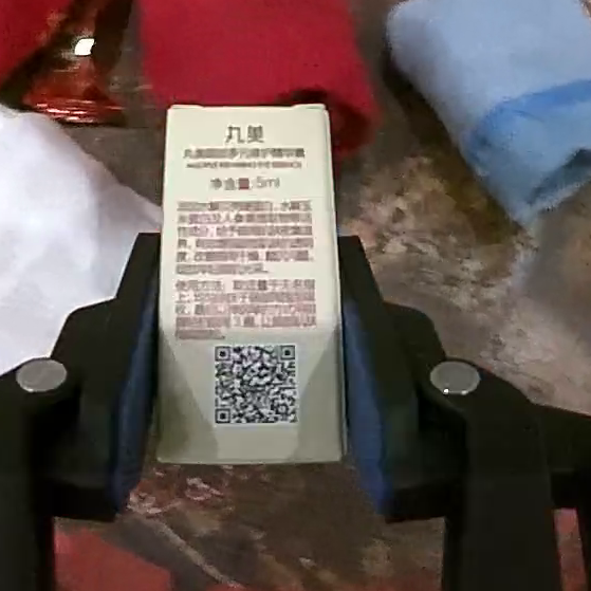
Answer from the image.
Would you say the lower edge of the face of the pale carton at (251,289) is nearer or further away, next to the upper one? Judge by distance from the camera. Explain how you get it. Normal (right, down, forward): [0.06, -0.17, -0.98]
Result: nearer
